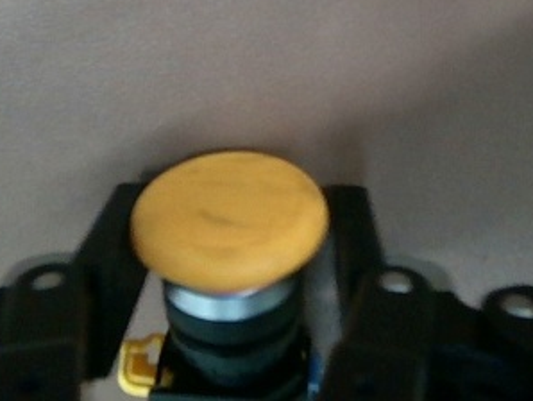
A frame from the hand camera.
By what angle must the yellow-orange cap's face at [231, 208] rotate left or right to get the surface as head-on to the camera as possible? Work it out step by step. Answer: Normal (right, down, forward): (-0.07, -0.68, -0.73)
Result: Turn it right by 8 degrees
